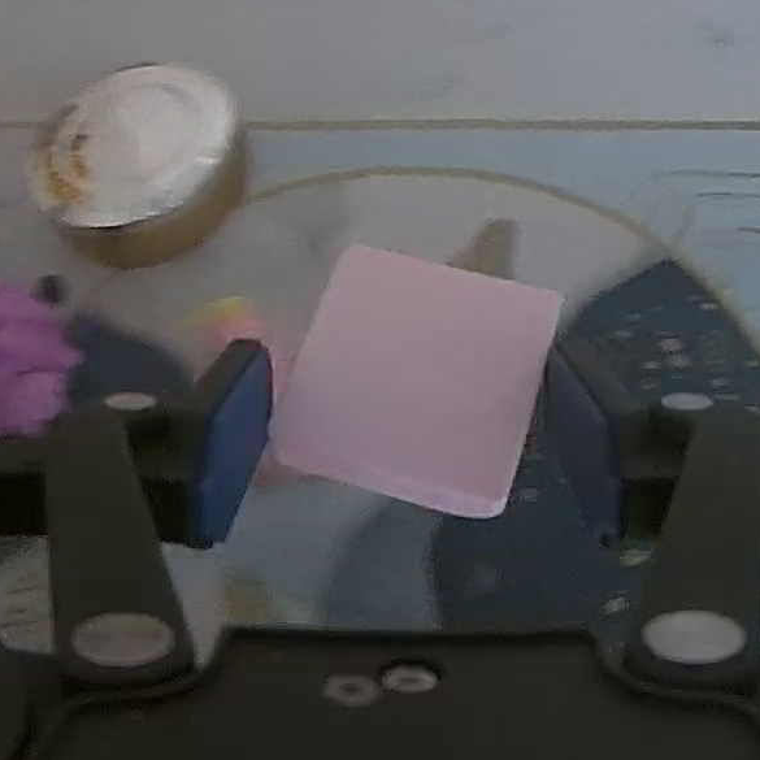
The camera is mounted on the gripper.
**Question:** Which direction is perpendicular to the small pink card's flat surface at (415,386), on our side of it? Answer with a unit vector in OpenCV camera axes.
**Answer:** (-0.12, -0.37, -0.92)

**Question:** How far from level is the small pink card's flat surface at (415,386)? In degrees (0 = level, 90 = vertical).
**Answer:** 7 degrees

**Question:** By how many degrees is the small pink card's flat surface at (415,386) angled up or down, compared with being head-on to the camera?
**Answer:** Up by 21 degrees

